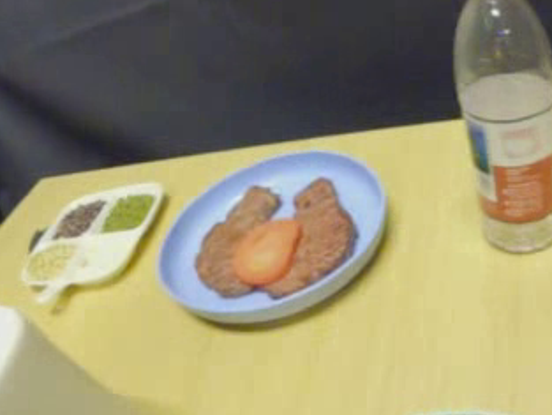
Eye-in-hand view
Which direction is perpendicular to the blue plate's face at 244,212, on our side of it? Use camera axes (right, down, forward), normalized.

[-0.38, -0.71, -0.59]

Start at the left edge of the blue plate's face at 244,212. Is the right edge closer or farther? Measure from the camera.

closer

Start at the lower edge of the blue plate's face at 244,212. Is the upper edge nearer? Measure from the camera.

no

